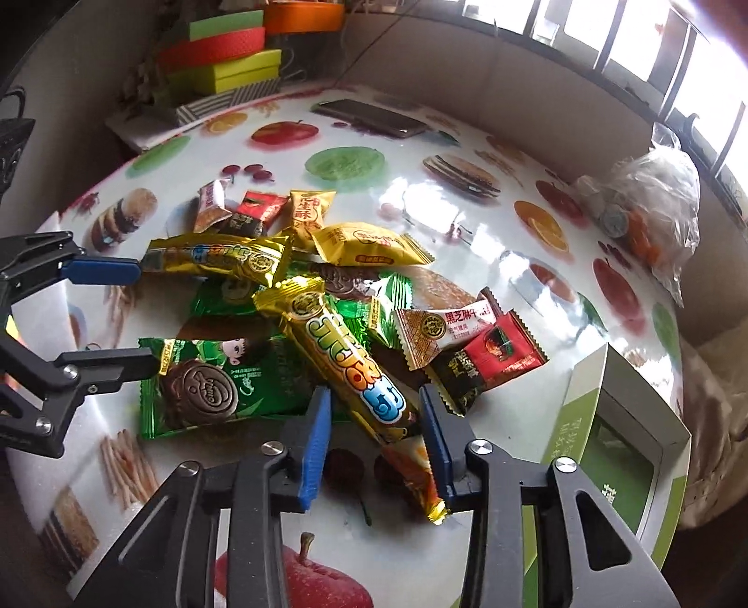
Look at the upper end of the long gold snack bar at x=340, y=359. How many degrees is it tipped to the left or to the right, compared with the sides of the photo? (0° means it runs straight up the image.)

39° to the left

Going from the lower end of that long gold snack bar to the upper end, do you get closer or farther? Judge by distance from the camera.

farther

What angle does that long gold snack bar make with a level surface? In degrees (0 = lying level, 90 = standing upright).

7°

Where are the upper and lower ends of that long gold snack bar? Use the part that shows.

x=276, y=276 and x=407, y=439

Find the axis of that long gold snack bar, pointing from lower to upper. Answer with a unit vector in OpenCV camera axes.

x=-0.64, y=-0.73, z=0.25

